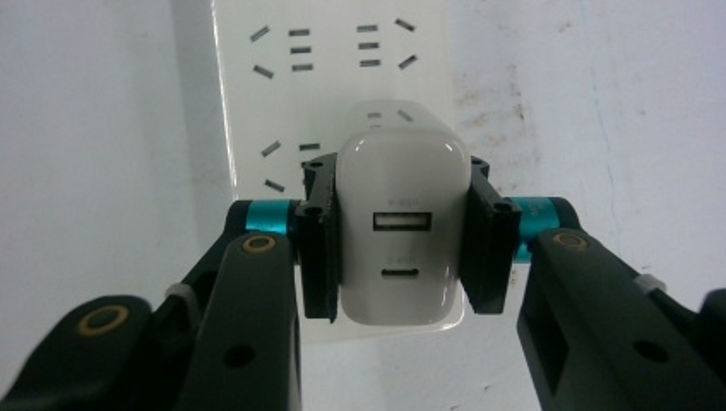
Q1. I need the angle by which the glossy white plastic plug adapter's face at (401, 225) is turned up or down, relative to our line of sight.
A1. down by 22°

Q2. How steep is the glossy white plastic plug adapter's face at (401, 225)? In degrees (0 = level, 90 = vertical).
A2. 16°

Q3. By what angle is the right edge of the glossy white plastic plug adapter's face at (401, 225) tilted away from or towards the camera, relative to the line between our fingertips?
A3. towards by 2°

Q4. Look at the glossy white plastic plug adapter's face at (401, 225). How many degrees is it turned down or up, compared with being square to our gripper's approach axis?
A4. down by 1°

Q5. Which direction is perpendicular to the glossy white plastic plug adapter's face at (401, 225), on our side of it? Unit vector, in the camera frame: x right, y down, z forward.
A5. [-0.03, 0.32, -0.95]

